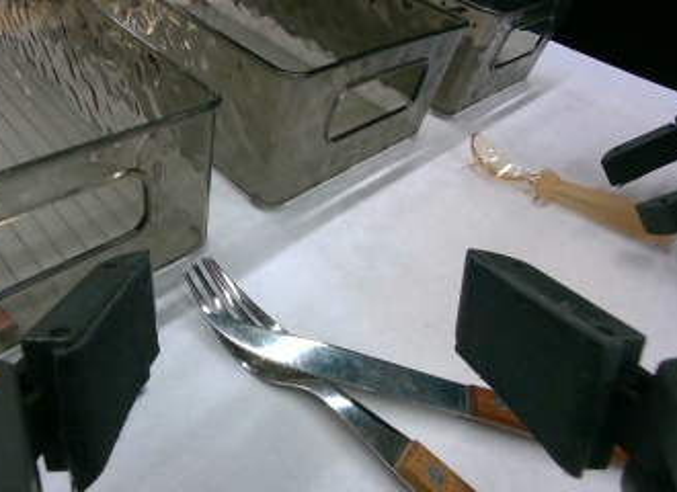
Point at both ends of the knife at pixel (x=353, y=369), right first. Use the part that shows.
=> (x=530, y=420) and (x=202, y=325)
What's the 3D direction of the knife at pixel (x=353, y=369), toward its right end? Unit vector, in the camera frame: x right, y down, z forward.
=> x=0.96, y=0.26, z=0.04
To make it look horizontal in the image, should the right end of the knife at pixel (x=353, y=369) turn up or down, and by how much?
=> turn it up by 16°
